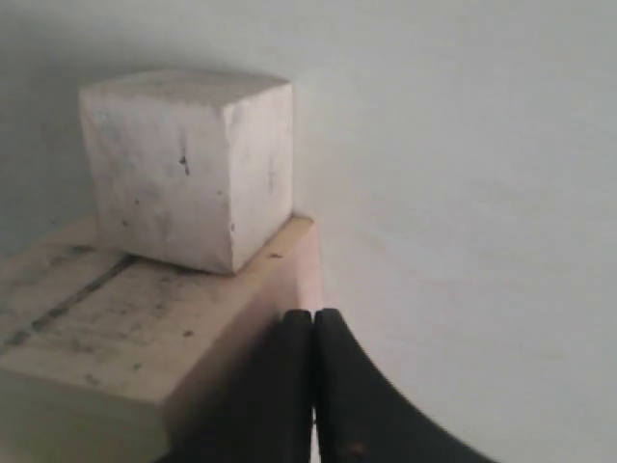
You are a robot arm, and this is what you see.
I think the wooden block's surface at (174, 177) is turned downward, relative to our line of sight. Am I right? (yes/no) Yes.
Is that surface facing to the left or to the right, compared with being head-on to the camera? Left.
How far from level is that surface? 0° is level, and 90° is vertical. 2°.
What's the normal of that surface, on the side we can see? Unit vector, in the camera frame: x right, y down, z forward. [-0.31, 0.39, -0.87]
